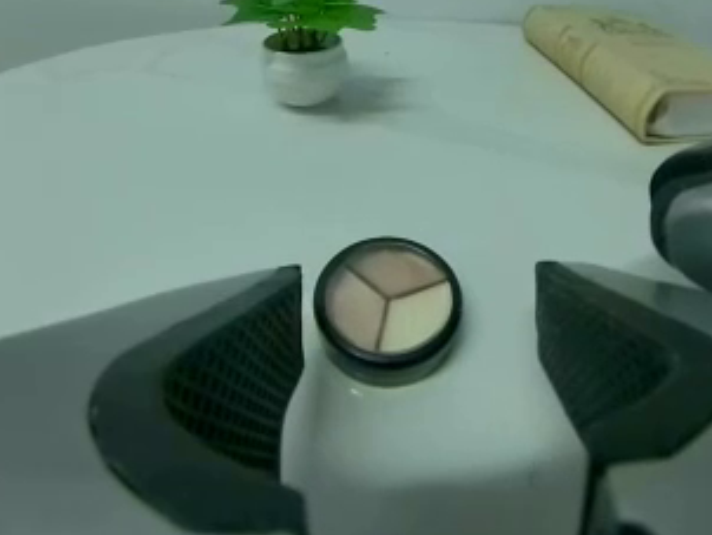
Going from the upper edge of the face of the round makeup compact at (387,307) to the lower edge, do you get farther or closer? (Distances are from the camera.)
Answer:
Closer.
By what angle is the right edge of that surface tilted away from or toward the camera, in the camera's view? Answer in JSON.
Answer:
{"direction": "none", "degrees": 0}
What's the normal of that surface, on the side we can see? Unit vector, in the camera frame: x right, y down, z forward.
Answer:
(-0.06, -0.55, -0.83)
